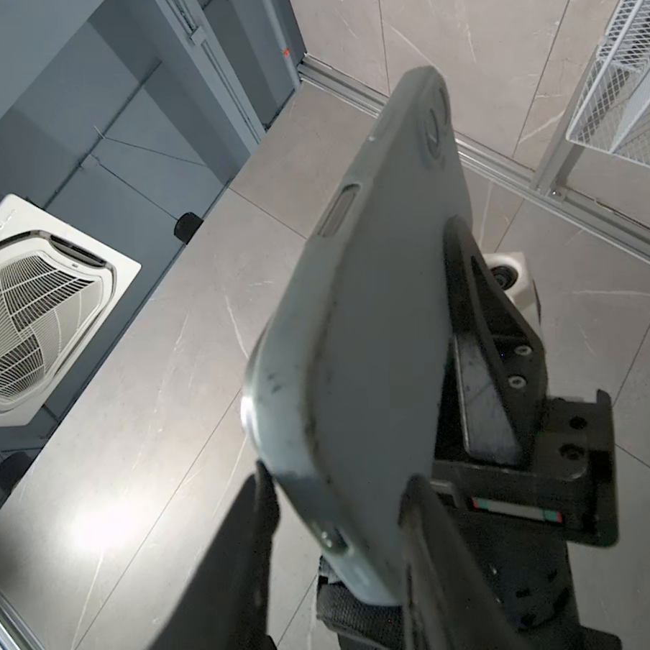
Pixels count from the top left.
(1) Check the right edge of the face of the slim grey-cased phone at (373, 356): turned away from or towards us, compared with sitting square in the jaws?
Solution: Away
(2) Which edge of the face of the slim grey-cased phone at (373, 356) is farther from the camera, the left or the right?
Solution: The right edge
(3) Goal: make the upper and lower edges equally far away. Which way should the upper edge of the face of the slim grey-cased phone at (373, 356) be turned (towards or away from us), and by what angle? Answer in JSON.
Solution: {"turn": "towards", "degrees": 4}
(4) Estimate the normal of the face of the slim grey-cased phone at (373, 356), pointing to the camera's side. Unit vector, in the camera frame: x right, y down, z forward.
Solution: (0.88, -0.04, -0.48)
